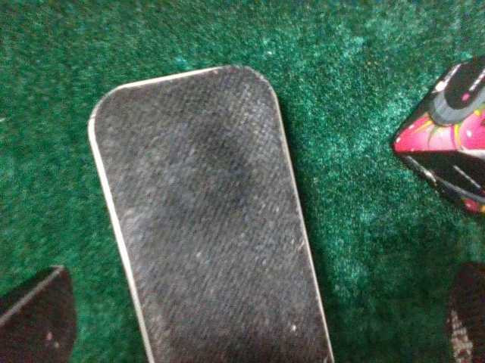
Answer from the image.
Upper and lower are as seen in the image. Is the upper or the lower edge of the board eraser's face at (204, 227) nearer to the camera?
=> The upper edge.
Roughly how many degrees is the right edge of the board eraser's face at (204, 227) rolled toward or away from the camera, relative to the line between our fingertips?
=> 6° away from the camera.
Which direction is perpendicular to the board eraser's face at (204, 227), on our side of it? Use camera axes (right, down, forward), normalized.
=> (0.10, 0.08, -0.99)
